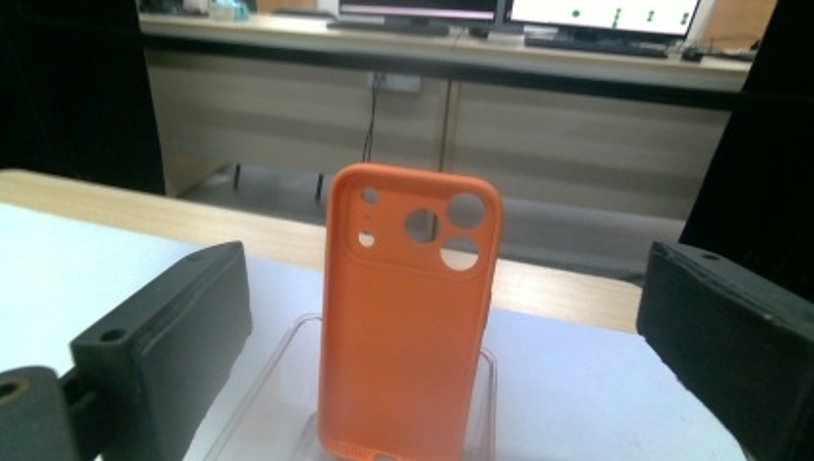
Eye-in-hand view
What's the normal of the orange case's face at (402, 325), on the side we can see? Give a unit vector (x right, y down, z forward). (-0.17, 0.23, -0.96)
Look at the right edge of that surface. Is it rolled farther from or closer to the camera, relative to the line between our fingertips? closer
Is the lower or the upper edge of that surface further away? lower
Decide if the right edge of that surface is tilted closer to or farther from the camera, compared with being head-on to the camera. closer
